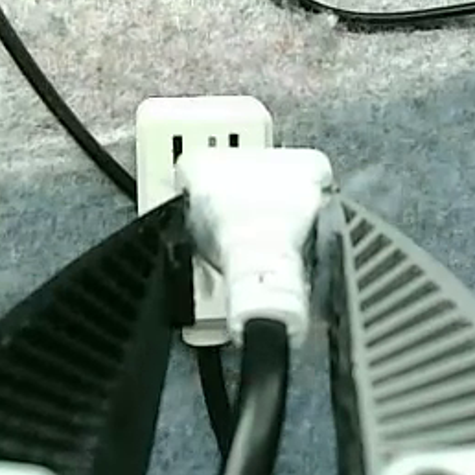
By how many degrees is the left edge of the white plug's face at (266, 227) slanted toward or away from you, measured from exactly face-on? 0 degrees
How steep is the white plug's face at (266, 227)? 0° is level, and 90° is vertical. 45 degrees
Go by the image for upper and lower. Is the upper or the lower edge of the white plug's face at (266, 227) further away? the upper edge
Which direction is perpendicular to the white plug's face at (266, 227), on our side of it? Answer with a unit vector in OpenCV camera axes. x=-0.02, y=-0.67, z=-0.74
